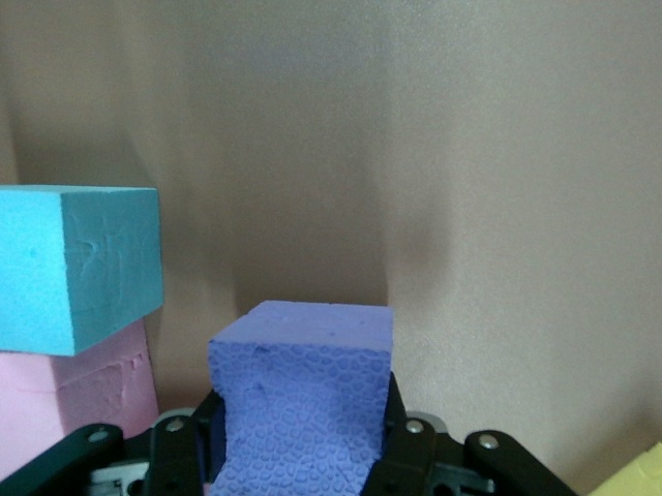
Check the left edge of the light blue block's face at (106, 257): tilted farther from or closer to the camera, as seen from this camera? closer
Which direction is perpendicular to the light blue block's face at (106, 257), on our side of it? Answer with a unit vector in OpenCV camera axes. [0.99, 0.03, -0.13]
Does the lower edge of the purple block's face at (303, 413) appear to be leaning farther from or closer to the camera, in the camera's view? farther
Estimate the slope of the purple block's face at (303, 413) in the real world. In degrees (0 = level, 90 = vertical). 3 degrees
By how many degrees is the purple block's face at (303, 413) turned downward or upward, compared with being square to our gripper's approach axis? 2 degrees down
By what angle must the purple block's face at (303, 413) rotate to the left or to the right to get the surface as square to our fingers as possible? turn it 7 degrees right
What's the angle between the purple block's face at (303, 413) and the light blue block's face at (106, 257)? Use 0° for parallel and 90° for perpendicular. 90 degrees
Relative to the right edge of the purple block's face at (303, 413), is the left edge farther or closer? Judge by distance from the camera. farther
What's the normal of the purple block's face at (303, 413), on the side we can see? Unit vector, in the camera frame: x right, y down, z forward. [-0.13, 0.11, -0.99]
